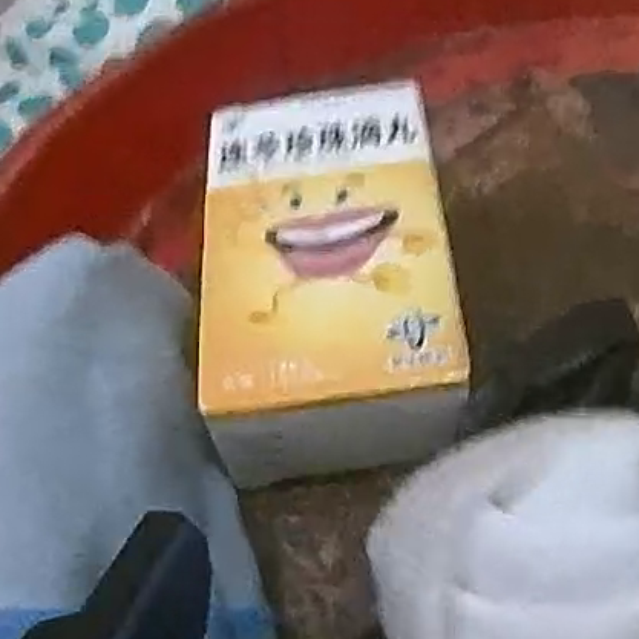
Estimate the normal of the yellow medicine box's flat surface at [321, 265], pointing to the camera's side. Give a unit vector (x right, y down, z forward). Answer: (-0.16, -0.59, -0.79)
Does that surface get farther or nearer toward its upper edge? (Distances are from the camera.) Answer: Farther
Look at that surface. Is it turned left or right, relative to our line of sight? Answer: Left
